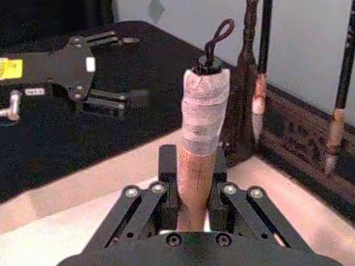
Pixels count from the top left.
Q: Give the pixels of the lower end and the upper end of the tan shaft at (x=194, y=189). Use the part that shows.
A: (x=189, y=232) and (x=199, y=148)
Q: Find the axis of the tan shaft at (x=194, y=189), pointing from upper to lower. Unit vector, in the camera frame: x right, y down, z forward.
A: (-0.06, 0.73, 0.68)
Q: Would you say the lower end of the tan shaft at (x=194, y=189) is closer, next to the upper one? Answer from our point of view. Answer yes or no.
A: No
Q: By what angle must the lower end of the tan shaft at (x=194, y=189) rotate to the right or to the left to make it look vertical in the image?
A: Turn it 7° to the right
